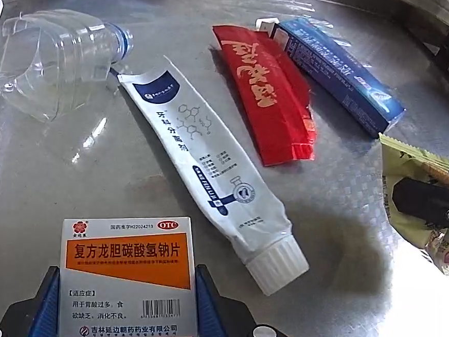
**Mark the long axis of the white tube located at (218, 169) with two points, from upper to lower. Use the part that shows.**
(138, 60) and (288, 283)

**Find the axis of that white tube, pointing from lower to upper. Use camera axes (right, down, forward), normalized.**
x=-0.49, y=-0.71, z=0.50

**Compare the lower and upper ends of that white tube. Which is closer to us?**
lower

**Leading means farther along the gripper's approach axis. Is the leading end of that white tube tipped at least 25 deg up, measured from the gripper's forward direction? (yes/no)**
yes

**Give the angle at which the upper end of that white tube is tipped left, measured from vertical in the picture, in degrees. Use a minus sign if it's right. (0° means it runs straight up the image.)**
34

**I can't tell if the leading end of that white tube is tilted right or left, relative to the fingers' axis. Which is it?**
left

